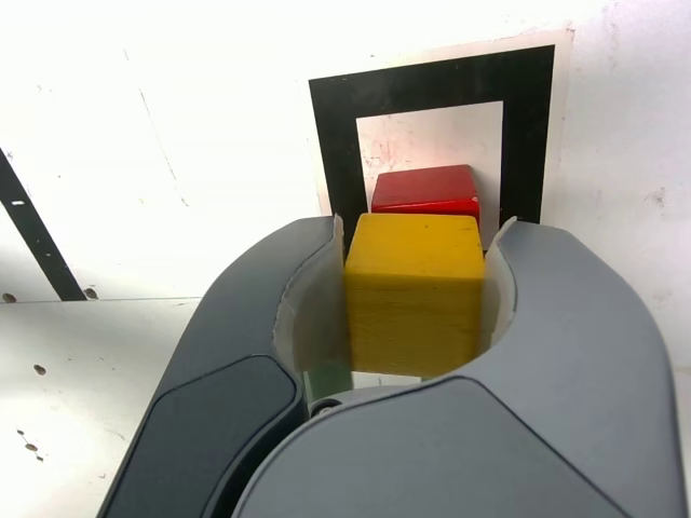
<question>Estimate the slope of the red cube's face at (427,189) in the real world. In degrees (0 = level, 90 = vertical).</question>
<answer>90°</answer>
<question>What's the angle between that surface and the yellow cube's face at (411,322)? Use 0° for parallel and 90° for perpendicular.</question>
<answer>85°</answer>
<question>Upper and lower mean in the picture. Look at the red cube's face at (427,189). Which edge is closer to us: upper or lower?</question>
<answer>Lower</answer>
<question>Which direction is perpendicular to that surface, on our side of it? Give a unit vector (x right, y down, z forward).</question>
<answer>[-0.15, -0.86, -0.49]</answer>
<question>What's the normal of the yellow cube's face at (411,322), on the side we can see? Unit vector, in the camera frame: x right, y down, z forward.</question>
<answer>[-0.19, 0.43, -0.88]</answer>
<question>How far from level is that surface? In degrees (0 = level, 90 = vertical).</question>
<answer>6°</answer>
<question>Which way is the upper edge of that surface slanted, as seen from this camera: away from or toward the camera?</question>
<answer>Toward</answer>
